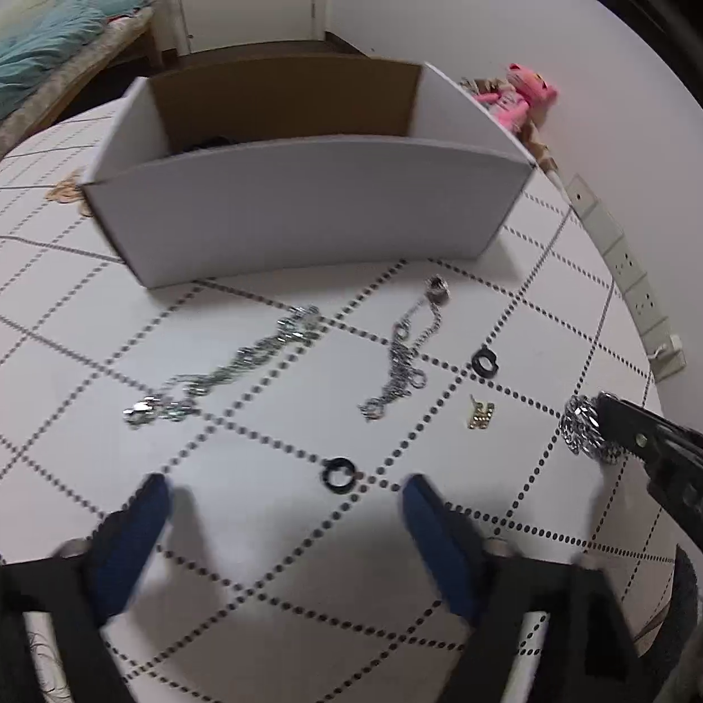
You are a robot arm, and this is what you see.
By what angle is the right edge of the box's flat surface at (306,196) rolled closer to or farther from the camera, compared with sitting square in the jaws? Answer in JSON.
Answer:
{"direction": "farther", "degrees": 7}
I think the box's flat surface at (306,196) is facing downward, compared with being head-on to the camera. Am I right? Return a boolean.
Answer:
True
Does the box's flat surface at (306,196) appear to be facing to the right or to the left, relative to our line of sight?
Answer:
Right.
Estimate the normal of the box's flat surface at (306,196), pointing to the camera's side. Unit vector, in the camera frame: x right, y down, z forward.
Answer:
(0.19, 0.91, -0.37)
